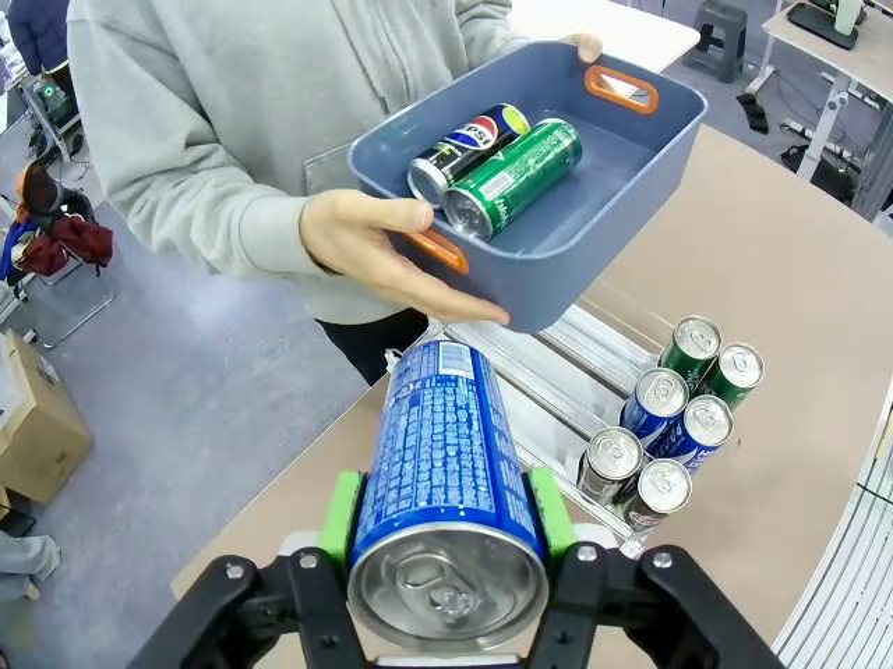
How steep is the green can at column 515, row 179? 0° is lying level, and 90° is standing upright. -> 0 degrees
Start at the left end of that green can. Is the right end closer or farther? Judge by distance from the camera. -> Farther
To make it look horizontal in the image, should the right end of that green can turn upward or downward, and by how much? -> Turn it 39 degrees down
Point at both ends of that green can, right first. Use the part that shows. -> column 575, row 130 and column 455, row 228
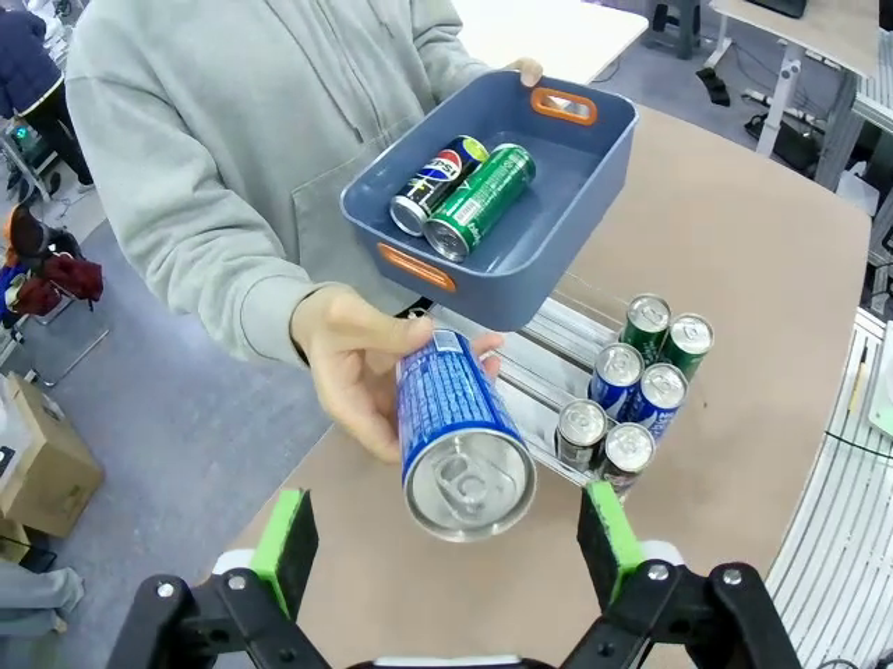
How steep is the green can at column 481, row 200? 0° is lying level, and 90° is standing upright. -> 1 degree
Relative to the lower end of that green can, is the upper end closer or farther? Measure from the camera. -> Farther
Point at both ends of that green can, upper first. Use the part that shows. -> column 525, row 150 and column 437, row 252
